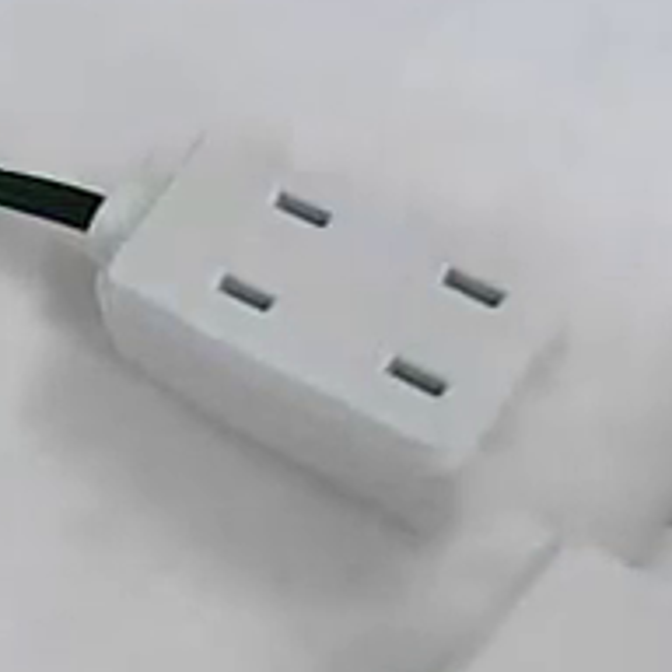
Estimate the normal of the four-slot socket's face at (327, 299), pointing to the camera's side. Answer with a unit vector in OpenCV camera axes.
x=0.00, y=-0.49, z=-0.87
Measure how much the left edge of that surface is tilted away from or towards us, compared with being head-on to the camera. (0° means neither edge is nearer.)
1° away
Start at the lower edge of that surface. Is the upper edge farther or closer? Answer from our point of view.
farther
